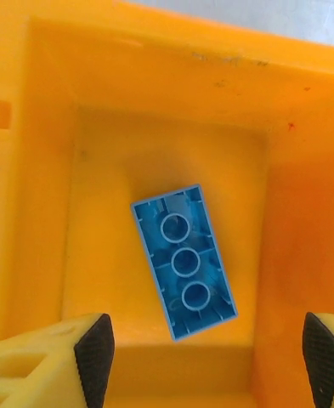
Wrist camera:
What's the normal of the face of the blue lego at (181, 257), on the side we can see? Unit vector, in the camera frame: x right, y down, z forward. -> x=0.04, y=0.03, z=-1.00
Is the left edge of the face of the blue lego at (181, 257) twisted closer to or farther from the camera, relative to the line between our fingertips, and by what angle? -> 9° closer to the camera.
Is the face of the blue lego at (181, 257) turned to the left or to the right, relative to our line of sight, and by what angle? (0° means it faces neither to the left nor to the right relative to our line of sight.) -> 5° to the right.
